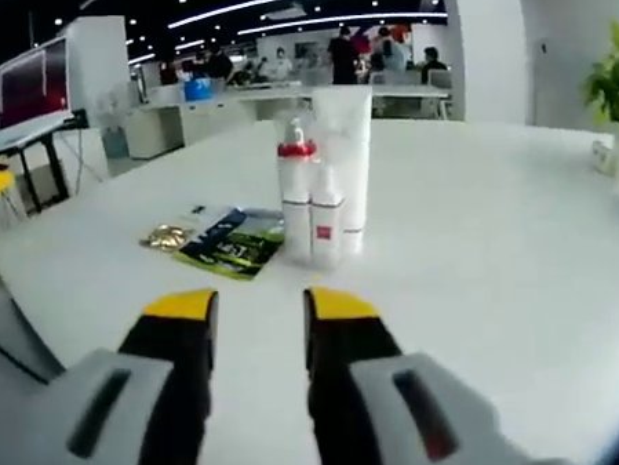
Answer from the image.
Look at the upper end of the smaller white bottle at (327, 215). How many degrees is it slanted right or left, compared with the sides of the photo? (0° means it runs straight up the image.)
0°
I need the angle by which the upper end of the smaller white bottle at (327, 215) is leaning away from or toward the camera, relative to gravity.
3° away
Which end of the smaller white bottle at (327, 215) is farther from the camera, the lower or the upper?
Lower
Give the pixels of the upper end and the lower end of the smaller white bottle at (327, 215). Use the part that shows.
(326, 163) and (326, 268)
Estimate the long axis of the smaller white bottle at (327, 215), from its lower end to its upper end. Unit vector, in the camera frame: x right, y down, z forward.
[-0.02, -0.88, -0.48]
